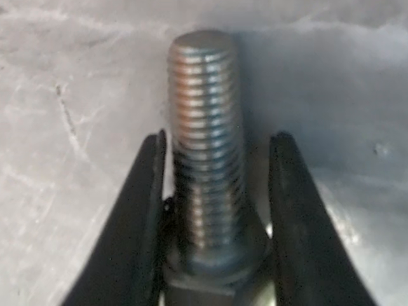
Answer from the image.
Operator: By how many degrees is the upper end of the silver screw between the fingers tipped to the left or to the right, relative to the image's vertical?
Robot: 4° to the left
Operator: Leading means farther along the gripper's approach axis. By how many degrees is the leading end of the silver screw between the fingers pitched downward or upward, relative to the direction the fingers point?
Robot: 59° upward
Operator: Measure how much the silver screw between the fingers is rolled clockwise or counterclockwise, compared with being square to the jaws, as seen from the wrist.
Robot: 5° counterclockwise
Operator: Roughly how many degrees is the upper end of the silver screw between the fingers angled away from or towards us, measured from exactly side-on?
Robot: 23° towards us
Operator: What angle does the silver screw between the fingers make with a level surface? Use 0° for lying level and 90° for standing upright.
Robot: 8°
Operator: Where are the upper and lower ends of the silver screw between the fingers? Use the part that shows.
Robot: (201, 31) and (219, 276)
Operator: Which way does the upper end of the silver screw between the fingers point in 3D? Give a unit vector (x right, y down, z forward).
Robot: (-0.09, -0.91, -0.39)
